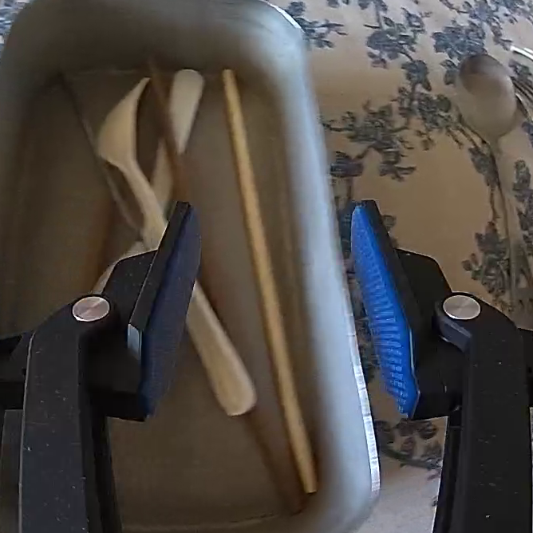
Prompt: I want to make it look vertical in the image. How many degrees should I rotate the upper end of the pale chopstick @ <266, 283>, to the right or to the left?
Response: Turn it to the right by 11 deg.

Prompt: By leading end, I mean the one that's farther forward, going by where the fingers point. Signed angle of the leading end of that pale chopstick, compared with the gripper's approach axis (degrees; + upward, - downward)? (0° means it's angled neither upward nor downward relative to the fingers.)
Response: 40

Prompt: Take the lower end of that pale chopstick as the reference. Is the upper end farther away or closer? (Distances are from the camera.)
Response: Farther away.

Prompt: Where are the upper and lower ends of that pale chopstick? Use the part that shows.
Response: <227, 68> and <310, 493>

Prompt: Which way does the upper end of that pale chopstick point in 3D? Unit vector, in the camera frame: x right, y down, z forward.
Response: [-0.18, -0.95, 0.24]

